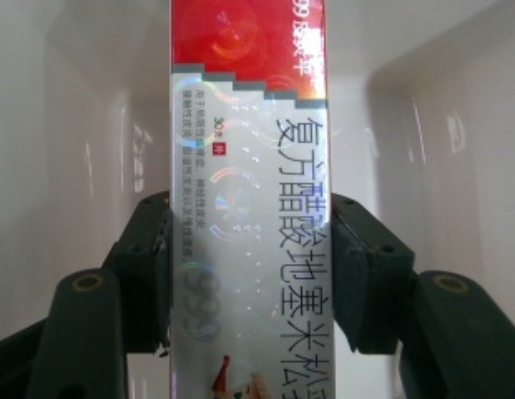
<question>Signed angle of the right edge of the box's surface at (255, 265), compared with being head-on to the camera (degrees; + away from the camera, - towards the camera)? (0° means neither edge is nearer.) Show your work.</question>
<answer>Normal (right, down, forward): [0.11, -0.07, -0.99]
Result: 6</answer>
